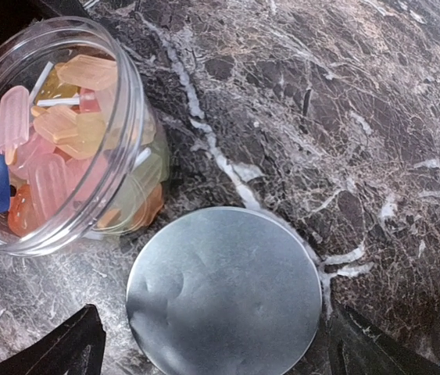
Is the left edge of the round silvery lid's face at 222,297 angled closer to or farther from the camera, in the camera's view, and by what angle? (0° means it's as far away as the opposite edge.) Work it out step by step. Normal (right, down, forward): [-0.06, -0.20, -0.98]
Result: 3° farther
